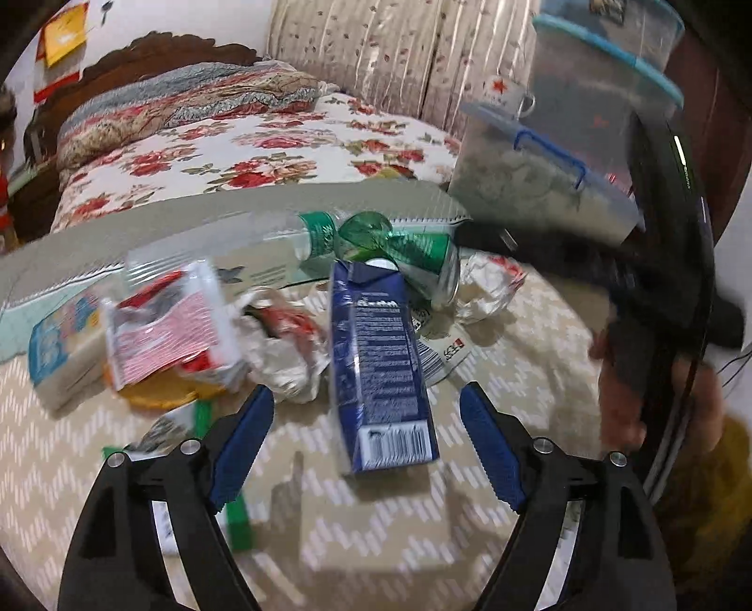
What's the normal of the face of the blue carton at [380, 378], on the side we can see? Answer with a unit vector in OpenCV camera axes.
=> [0.23, -0.56, -0.79]
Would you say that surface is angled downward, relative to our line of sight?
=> no
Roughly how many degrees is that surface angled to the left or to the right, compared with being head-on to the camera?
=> right by 15°
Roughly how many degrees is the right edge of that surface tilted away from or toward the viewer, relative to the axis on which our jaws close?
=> away by 11°
